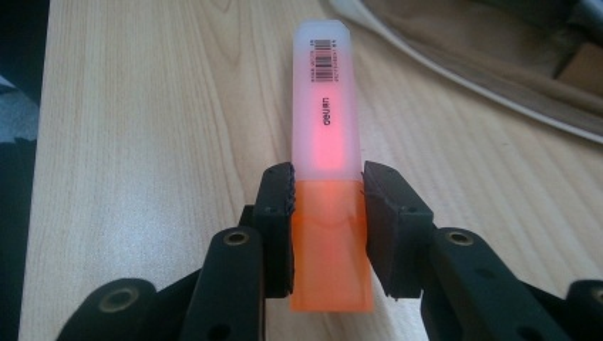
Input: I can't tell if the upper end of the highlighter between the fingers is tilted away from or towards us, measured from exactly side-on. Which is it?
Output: away from us
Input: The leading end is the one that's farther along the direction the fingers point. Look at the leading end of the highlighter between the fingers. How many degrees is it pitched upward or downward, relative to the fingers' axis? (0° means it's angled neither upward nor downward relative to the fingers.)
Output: 39 deg upward
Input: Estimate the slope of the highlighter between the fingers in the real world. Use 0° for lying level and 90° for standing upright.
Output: 9 deg
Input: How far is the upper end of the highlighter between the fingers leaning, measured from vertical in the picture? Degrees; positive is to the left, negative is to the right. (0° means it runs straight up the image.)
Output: 1
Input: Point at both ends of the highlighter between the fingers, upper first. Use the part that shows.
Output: 322,20 and 329,310
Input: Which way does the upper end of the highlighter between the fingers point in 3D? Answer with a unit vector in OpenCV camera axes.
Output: x=0.02, y=-0.84, z=0.54
